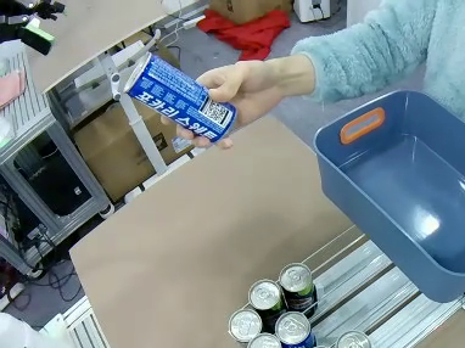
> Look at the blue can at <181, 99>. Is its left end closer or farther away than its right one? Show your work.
Ends: left <134, 69>; right <228, 131>
Axis, right to left (right, down, forward): x=-0.74, y=-0.45, z=-0.50
Result: Closer.
